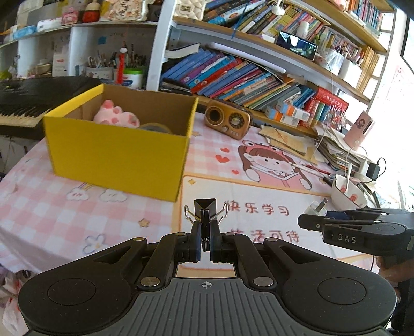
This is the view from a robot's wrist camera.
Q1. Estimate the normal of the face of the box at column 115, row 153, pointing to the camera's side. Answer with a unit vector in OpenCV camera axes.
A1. [-0.01, 0.58, -0.81]

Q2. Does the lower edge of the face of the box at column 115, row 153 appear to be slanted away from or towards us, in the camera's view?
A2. Away from us.

